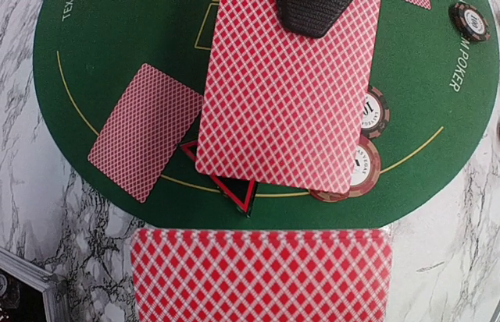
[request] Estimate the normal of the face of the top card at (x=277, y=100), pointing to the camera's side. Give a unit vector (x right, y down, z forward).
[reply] x=-0.08, y=0.18, z=-0.98
